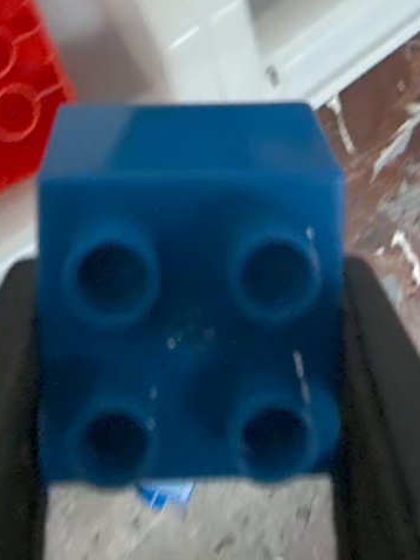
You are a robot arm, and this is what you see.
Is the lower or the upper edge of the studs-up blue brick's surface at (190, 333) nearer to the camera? Upper
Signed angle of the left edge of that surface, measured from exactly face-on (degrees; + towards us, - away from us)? -2
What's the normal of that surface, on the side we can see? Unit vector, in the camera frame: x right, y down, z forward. (0.00, 0.50, -0.86)
